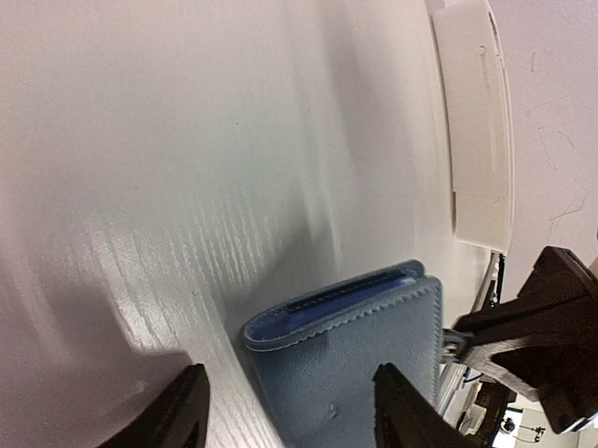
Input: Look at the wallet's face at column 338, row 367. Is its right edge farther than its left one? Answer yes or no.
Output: yes
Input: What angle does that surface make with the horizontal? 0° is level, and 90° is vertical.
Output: 34°
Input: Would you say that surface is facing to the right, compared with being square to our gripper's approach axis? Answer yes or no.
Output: yes
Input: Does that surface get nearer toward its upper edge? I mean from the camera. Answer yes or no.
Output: yes
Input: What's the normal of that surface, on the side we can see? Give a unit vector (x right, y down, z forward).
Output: x=0.26, y=0.22, z=-0.94
